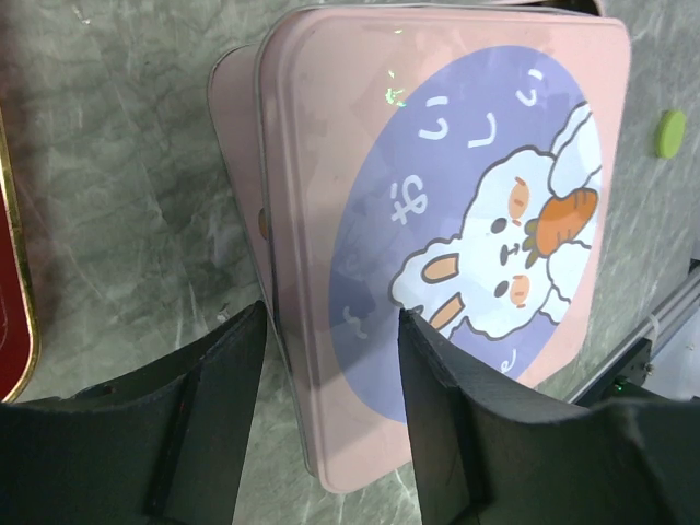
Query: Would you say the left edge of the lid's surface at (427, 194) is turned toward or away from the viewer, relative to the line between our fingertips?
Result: Toward the viewer.
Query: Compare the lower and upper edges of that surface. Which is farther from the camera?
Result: The lower edge.
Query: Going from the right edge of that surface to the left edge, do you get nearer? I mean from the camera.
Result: Yes.
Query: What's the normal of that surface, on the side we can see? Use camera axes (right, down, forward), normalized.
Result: [0.53, 0.30, -0.79]
